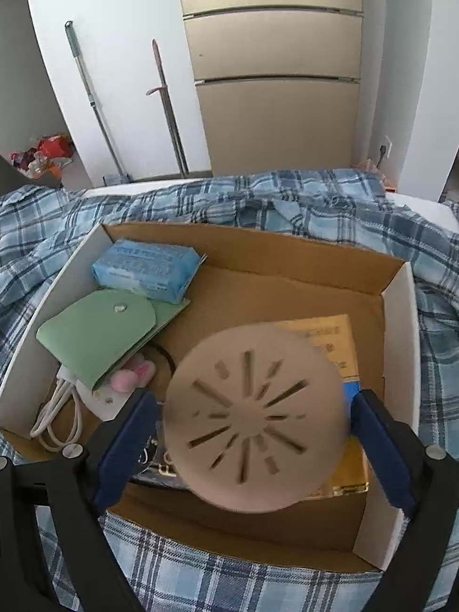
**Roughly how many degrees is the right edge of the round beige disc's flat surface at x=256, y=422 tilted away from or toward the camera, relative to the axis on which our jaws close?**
3 degrees toward the camera

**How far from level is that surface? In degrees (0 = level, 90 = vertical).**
6 degrees

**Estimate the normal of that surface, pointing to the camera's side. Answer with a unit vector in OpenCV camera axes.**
[-0.12, -0.46, -0.88]

